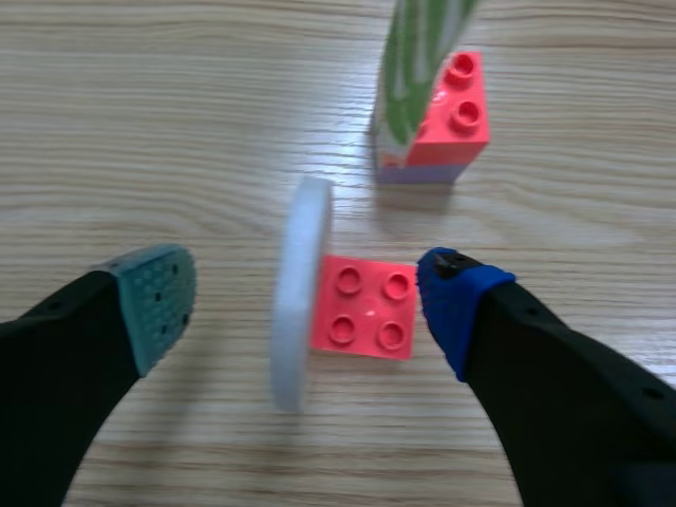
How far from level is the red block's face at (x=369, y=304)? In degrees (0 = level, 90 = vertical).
2°
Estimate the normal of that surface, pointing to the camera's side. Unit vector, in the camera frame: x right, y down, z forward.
[0.06, -0.14, -0.99]
